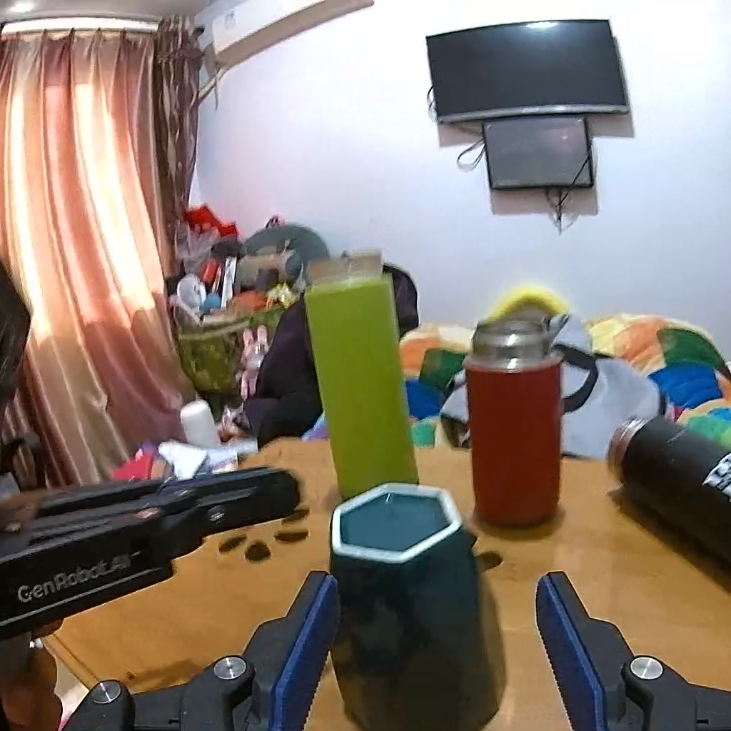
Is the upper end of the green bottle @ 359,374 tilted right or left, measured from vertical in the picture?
left

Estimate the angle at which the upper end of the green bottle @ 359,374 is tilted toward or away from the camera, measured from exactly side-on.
toward by 14°

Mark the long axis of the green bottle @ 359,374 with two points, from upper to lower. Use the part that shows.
342,256 and 379,493

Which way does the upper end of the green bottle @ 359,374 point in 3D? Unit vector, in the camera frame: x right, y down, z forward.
x=-0.15, y=-0.97, z=-0.21

